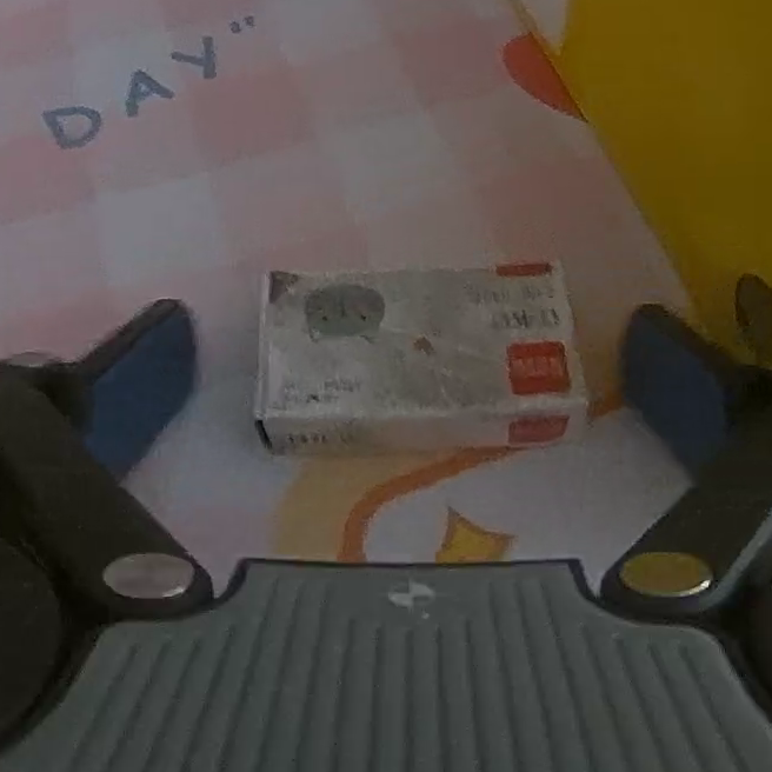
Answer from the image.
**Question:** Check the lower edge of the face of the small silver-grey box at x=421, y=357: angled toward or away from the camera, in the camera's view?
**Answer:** Toward

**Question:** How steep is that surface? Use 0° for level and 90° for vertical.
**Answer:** 4°

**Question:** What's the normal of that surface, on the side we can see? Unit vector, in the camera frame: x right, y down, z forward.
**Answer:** [-0.03, -0.38, -0.92]

